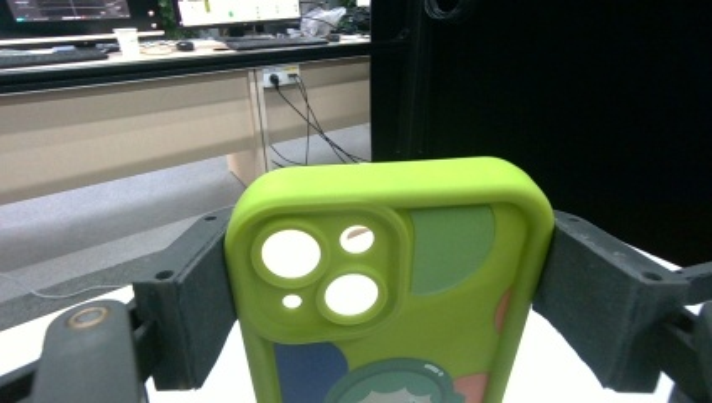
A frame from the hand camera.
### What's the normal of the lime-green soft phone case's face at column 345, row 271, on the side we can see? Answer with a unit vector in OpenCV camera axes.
x=0.10, y=0.37, z=-0.92

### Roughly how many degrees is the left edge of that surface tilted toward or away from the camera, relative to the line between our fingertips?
5 degrees toward the camera

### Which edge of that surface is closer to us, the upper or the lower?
the upper edge

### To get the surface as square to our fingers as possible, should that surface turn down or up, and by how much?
turn it 4 degrees up

